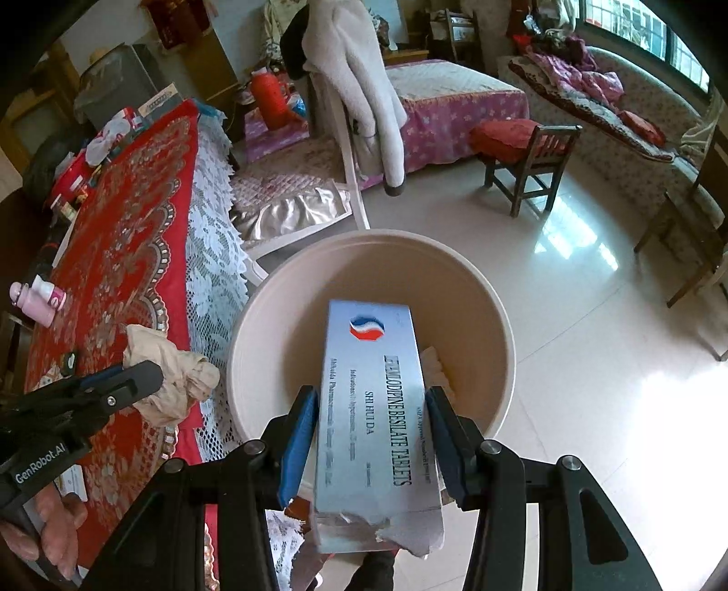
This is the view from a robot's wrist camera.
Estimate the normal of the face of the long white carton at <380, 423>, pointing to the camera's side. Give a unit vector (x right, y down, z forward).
[0.08, -0.75, -0.65]
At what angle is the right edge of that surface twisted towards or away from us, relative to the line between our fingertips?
5° away.
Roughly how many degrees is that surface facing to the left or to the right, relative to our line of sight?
8° right.
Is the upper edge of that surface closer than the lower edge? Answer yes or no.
No.
